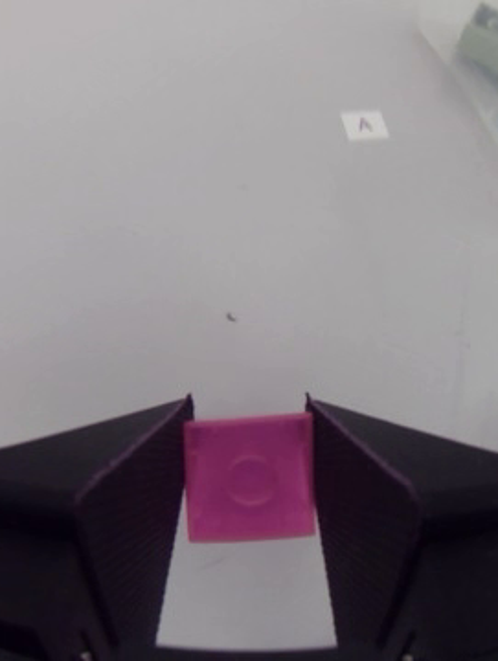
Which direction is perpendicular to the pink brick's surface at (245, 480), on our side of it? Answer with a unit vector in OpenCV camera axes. [-0.02, -0.13, -0.99]
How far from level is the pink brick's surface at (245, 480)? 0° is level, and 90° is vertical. 4 degrees.
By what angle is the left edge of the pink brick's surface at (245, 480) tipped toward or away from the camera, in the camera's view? 2 degrees away.
